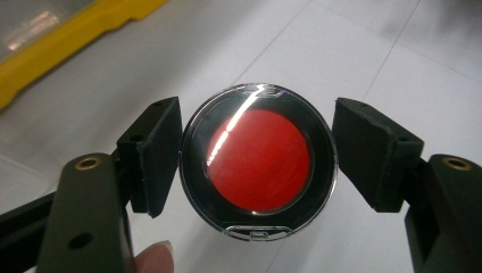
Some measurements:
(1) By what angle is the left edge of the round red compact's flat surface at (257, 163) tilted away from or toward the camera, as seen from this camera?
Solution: Toward the camera by 4°
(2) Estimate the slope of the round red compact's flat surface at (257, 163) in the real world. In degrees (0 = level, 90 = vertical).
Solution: 13°
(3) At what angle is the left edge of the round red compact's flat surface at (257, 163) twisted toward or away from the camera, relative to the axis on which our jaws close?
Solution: 0°
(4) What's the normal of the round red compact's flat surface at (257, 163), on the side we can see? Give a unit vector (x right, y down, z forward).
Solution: (0.01, -0.24, -0.97)
